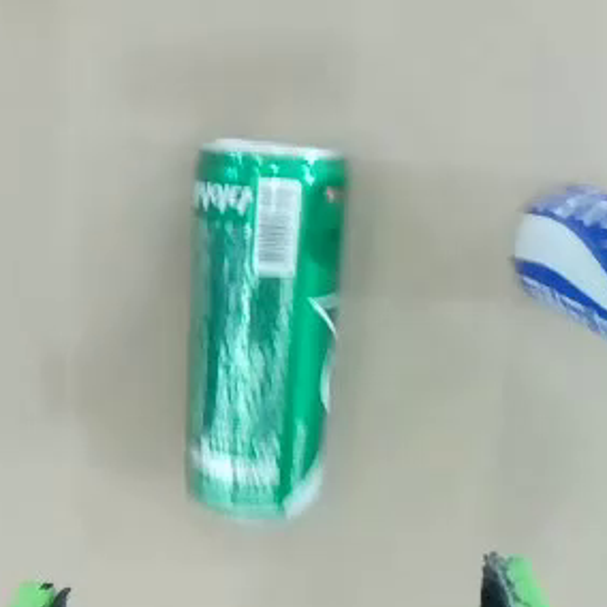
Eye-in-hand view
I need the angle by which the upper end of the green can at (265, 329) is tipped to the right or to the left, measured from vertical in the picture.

to the right by 1°

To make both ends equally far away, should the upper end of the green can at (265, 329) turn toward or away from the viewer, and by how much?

turn it away from the viewer by 18°

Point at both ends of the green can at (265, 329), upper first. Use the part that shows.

(270, 141) and (261, 516)

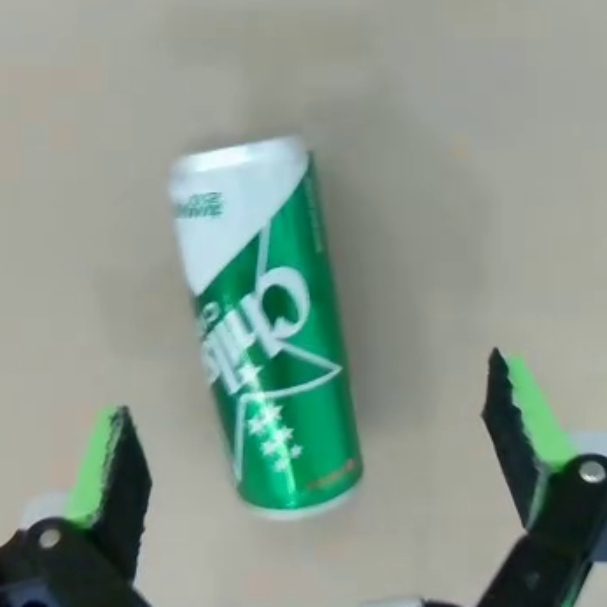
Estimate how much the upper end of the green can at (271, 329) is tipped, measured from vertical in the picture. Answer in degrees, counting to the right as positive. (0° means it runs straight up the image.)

-10

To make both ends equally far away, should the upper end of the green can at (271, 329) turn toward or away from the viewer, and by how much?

turn it away from the viewer by 17°

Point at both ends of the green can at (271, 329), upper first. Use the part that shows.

(237, 145) and (305, 512)

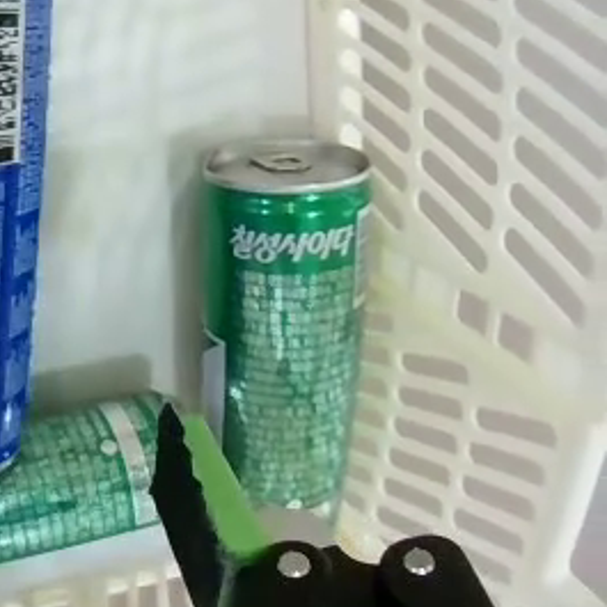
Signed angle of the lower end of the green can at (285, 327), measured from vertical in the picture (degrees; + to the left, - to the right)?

0

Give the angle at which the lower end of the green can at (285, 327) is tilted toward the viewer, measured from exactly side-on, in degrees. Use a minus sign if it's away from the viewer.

-29

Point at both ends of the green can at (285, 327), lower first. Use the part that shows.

(280, 515) and (277, 139)

